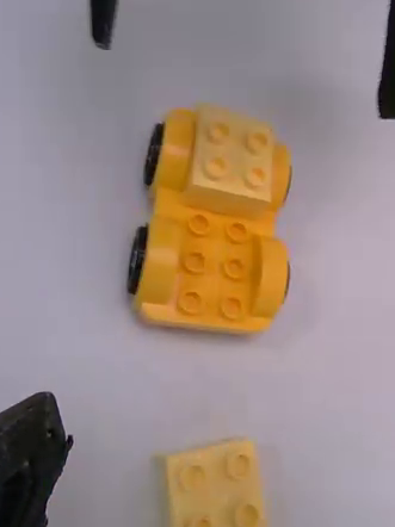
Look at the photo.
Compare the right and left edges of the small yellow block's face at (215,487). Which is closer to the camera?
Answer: left
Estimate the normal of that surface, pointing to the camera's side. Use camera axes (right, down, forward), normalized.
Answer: [0.26, -0.38, -0.89]
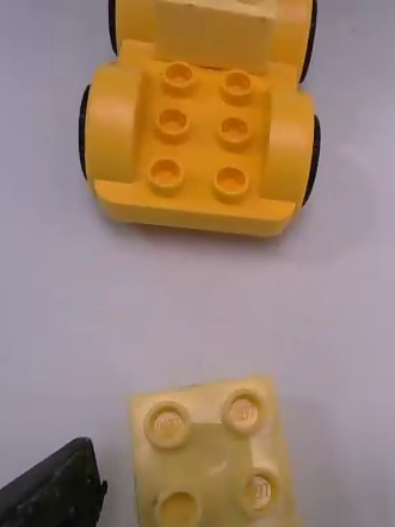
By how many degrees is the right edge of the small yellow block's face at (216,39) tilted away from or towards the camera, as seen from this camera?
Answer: 7 degrees towards
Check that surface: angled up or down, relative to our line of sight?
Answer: down
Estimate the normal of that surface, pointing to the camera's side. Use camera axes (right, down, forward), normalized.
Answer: [-0.11, 0.85, -0.52]
